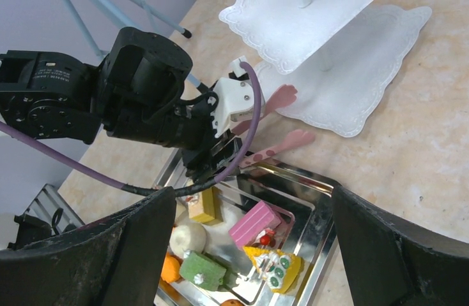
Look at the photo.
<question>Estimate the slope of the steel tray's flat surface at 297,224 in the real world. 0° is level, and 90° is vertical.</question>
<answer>1°</answer>
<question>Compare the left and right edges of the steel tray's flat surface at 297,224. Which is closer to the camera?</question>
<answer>right</answer>
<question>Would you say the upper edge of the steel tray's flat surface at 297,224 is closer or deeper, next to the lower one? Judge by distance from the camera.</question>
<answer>deeper</answer>
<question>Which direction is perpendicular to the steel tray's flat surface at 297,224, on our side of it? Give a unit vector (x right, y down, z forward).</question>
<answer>x=-0.52, y=-0.44, z=-0.73</answer>
